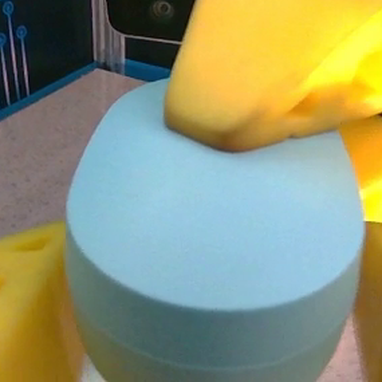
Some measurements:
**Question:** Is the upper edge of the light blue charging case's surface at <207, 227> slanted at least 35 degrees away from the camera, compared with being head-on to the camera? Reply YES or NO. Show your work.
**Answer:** Normal (right, down, forward): [0.04, -0.74, -0.67]
Result: YES

